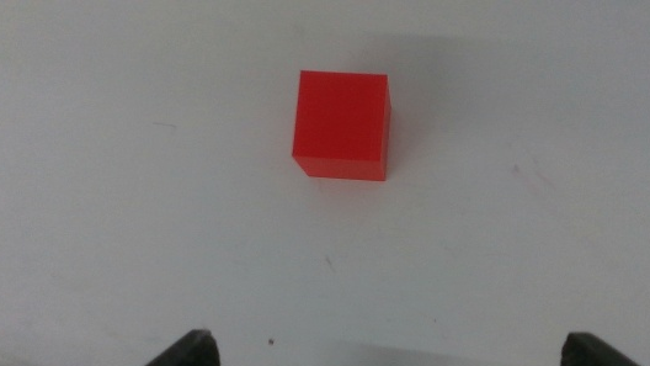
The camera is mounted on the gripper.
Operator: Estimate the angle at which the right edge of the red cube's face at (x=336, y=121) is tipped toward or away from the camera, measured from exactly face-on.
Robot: 7° toward the camera
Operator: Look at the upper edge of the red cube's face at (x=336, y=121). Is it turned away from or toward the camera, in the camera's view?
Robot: Away from the camera
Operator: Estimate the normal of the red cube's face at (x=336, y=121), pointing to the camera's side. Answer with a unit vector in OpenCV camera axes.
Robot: [-0.14, -0.08, -0.99]
